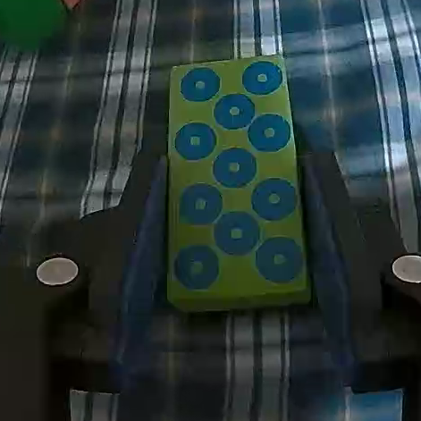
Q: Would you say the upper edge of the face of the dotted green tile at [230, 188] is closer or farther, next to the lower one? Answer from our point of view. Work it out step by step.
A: Normal (right, down, forward): x=-0.15, y=-0.36, z=-0.92
Result: farther
